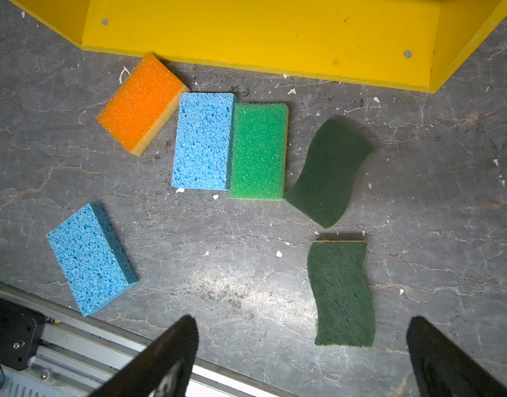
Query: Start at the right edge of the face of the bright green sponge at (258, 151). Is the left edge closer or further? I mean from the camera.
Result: Further
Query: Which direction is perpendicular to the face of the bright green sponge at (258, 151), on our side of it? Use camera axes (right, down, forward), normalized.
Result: (-0.31, -0.06, -0.95)
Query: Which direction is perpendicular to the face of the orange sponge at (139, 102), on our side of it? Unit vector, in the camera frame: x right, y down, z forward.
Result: (-0.31, -0.06, -0.95)
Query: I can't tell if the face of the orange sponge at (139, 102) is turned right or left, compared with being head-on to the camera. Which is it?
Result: Left
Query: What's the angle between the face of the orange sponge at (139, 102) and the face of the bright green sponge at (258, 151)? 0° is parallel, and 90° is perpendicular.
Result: 0 degrees
